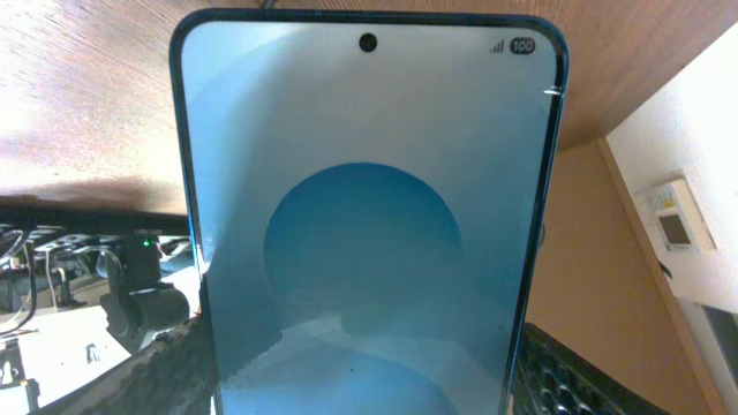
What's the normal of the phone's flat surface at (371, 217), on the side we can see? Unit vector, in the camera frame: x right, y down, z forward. x=-0.02, y=0.30, z=-0.95
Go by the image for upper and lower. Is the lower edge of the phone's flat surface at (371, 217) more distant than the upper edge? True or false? True
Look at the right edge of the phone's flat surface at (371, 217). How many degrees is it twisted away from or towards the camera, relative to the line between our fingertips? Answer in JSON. {"direction": "towards", "degrees": 1}
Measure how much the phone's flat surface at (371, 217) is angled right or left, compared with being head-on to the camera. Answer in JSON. {"direction": "left", "degrees": 1}
